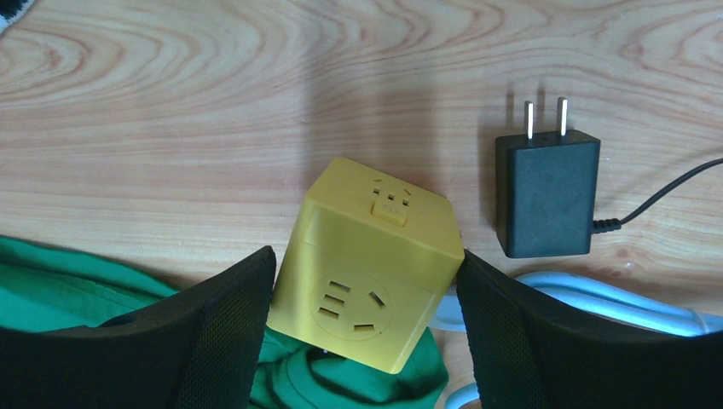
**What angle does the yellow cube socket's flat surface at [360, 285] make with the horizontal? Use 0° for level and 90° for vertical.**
3°

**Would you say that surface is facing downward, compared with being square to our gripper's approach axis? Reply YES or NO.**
NO

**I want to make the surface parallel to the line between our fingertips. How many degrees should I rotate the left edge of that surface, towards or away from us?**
Turn it towards us by 4°

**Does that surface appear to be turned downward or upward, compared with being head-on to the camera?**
Down

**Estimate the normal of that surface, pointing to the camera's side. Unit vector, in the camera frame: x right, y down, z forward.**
(-0.10, 0.32, -0.94)

